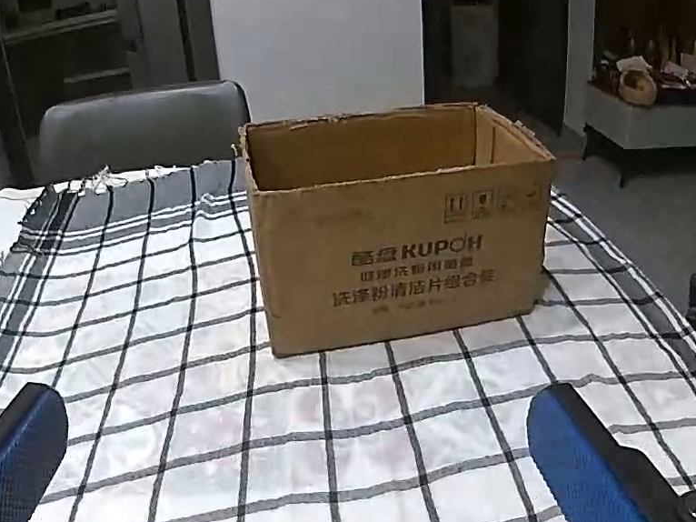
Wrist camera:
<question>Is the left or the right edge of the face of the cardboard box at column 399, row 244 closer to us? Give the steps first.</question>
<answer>Normal (right, down, forward): [0.20, 0.55, -0.81]
Result: The left edge</answer>
